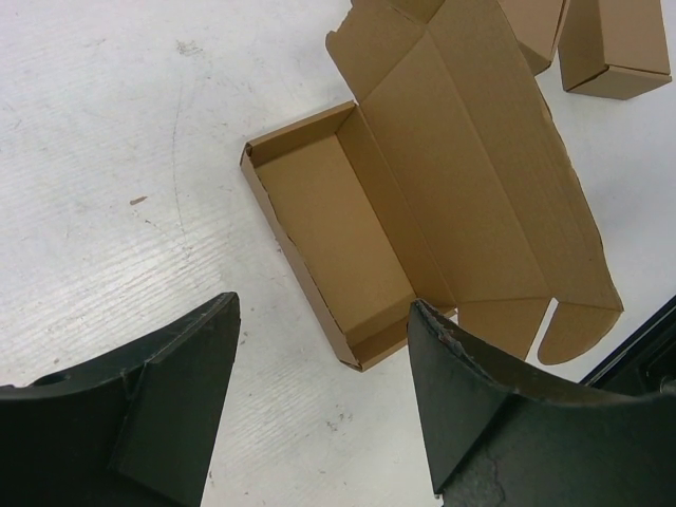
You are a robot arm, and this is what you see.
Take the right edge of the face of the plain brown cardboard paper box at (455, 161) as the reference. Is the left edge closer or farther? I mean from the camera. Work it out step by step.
Normal (right, down, forward): (-0.82, 0.45, -0.36)
Result: Farther.

